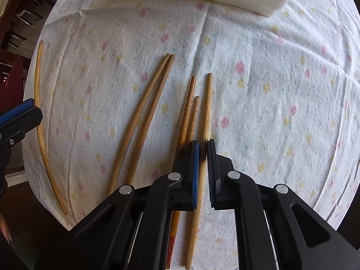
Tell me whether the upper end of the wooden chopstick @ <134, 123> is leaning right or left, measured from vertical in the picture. Right.
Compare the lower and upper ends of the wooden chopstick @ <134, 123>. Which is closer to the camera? The upper end.
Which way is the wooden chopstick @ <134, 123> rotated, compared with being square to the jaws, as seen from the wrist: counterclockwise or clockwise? Clockwise.
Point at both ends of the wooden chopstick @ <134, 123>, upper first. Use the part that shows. <169, 53> and <108, 196>
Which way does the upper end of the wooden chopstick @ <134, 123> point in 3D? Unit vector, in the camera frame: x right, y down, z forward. x=0.43, y=-0.88, z=-0.19
